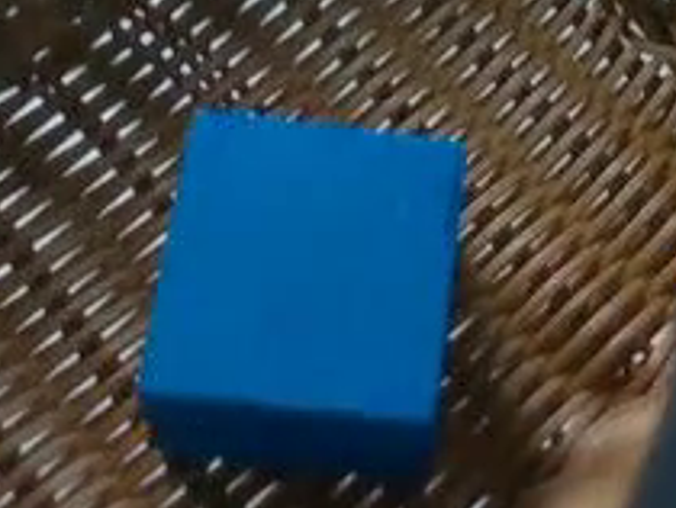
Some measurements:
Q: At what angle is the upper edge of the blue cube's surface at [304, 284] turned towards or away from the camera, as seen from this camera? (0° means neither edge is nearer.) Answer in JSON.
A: {"direction": "away", "degrees": 20}
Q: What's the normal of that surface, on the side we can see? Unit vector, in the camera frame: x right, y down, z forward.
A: [0.05, -0.35, -0.94]
